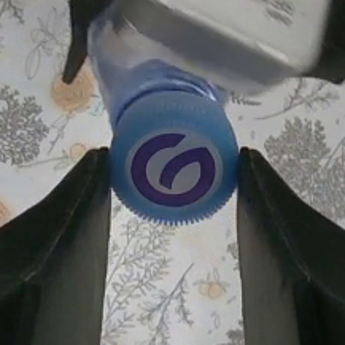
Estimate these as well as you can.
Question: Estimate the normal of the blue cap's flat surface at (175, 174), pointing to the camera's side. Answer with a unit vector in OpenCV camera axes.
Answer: (0.06, 0.50, -0.86)

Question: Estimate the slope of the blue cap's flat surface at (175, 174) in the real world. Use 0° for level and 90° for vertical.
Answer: 23 degrees

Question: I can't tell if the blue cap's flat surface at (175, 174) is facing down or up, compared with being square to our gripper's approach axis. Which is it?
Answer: up

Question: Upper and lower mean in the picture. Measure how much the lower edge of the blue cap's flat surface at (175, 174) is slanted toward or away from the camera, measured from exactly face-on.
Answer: away by 30 degrees

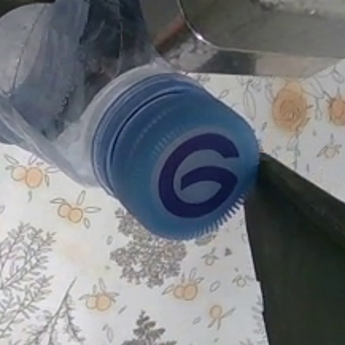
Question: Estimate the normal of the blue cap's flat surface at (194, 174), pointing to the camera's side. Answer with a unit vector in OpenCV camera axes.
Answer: (0.47, 0.46, -0.75)

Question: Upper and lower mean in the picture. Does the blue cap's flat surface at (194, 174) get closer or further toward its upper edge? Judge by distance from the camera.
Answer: closer

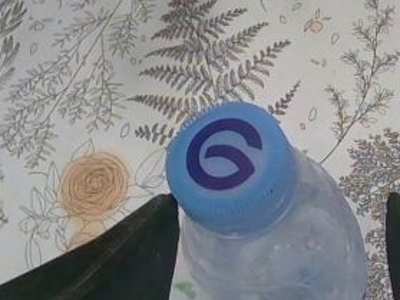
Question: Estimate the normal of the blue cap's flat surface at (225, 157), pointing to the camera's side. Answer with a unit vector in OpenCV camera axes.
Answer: (-0.29, -0.45, -0.84)

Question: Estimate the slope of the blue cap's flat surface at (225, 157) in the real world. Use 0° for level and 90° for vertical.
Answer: 7 degrees

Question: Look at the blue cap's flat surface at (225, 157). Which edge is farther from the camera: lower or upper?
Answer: upper

